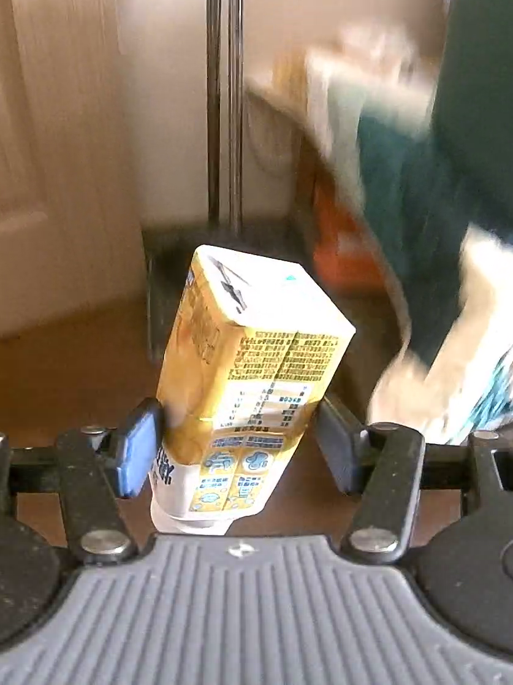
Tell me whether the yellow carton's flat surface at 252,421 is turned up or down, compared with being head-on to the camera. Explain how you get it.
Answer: Normal (right, down, forward): (0.28, 0.57, -0.78)
Result: down
